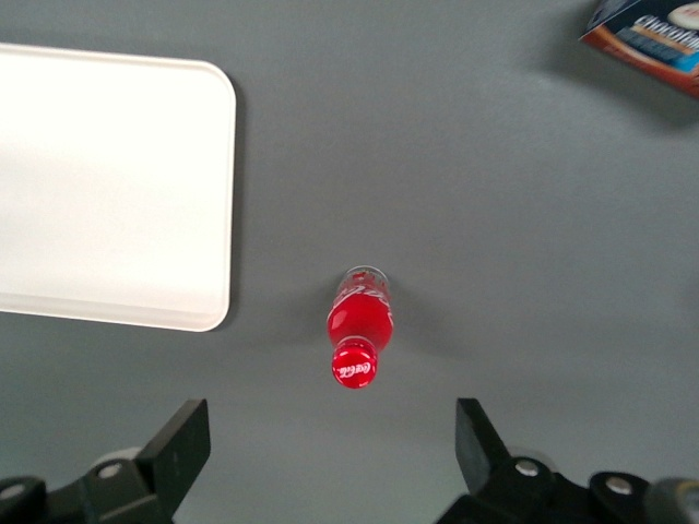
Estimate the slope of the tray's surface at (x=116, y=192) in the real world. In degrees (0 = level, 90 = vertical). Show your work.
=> Normal (right, down, forward): x=-0.05, y=0.19, z=-0.98
Up: x=-0.04, y=0.19, z=-0.98
Result: 0°.
